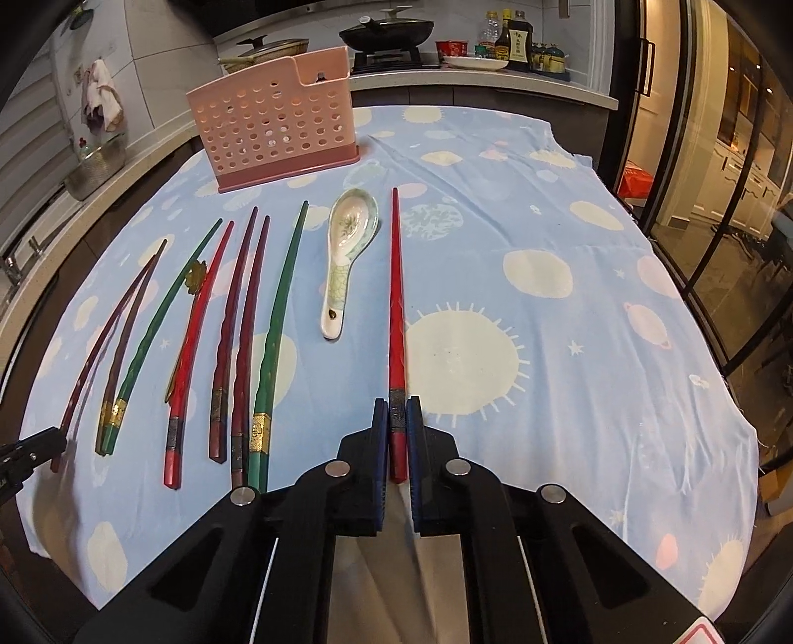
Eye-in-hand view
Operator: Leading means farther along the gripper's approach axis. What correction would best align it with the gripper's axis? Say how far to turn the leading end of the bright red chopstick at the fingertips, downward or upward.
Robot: Turn it 36° down.
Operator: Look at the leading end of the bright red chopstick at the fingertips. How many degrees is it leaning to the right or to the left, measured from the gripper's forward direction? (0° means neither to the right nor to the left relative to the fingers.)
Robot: 1° left.
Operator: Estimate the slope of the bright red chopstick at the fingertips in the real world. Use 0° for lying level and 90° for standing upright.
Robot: 3°.
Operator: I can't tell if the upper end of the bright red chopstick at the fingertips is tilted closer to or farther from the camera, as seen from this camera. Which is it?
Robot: Farther.
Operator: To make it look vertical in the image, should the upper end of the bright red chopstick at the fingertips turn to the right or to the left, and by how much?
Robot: Turn it 1° right.
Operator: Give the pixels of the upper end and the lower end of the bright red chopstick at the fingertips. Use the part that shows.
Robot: column 395, row 187 and column 398, row 483
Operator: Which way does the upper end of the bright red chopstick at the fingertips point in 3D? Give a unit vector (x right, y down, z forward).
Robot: x=-0.01, y=-0.75, z=0.66
